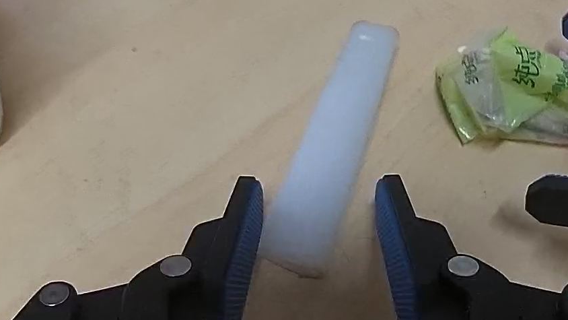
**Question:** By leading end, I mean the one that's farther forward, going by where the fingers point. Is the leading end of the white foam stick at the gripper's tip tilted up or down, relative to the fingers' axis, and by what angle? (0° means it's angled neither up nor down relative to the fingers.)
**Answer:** Up by 33 degrees.

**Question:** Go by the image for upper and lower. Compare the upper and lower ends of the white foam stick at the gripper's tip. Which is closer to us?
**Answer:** Lower.

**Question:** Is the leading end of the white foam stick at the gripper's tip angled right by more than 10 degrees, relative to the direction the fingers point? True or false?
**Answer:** True.

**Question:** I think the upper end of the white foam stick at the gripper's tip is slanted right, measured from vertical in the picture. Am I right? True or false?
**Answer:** True.

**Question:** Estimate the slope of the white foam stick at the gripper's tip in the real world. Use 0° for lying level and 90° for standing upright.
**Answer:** 0 degrees.

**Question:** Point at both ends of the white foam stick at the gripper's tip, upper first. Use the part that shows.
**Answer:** <377, 22> and <287, 271>

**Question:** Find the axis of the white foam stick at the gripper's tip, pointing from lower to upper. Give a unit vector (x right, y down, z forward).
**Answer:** (0.36, -0.81, 0.46)

